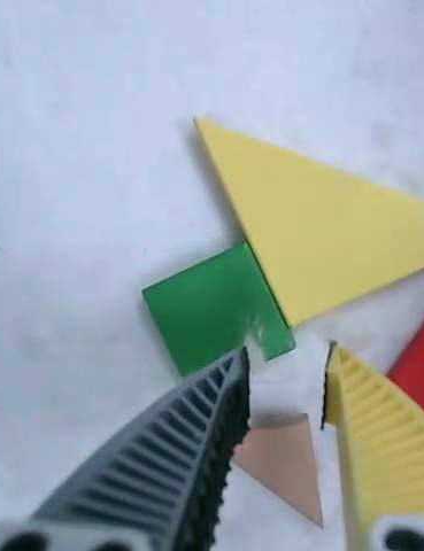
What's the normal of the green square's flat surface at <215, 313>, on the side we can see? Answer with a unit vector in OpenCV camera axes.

(-0.15, 0.07, -0.99)

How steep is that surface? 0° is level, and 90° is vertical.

2 degrees.

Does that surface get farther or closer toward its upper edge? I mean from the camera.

Closer.

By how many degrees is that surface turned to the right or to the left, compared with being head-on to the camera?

Left by 8 degrees.

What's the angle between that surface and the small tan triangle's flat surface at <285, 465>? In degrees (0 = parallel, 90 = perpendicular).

3 degrees.

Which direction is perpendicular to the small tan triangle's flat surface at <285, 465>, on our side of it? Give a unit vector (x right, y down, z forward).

(-0.11, 0.05, -0.99)

